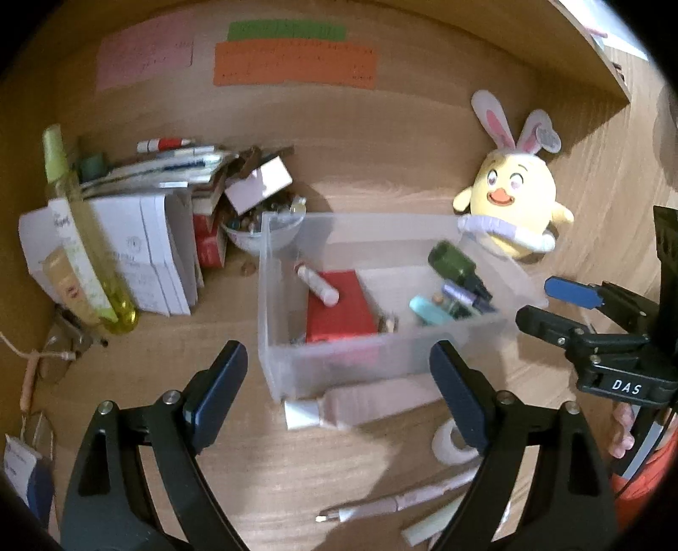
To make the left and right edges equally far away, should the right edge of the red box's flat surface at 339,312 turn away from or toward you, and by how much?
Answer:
turn it toward me by 4 deg
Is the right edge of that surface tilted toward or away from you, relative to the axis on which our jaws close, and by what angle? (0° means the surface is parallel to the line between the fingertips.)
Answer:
away from me by 2 deg
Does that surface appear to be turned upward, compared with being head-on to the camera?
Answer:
yes
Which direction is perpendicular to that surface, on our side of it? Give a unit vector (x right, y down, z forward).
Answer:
x=0.04, y=-0.91, z=-0.40
